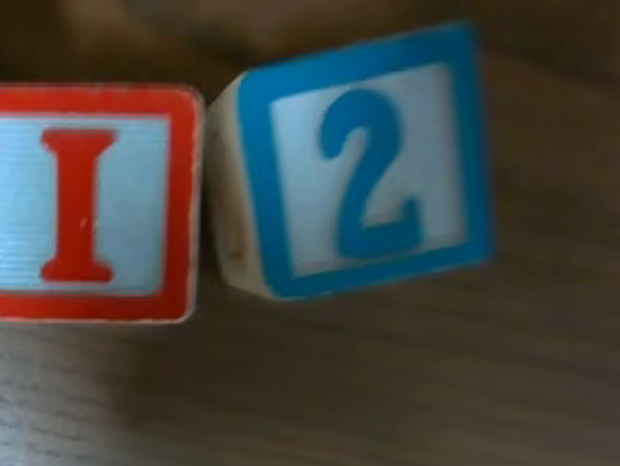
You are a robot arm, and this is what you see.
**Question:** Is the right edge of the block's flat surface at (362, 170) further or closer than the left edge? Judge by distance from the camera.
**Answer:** further

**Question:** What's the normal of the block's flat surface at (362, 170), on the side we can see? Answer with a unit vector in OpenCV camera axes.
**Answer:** [0.28, 0.00, -0.96]

